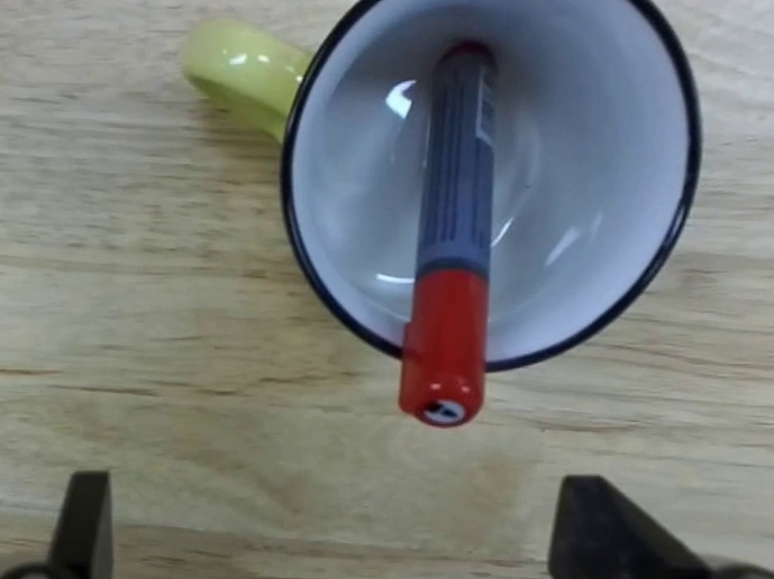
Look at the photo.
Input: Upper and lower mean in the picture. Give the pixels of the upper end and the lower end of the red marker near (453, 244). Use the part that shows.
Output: (468, 44) and (439, 426)
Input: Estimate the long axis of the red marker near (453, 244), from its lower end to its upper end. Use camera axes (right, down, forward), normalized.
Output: x=0.08, y=-0.77, z=0.63
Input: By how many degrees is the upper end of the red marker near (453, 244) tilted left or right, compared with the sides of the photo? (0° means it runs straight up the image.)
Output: 4° right
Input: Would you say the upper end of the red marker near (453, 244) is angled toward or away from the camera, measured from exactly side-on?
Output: away from the camera
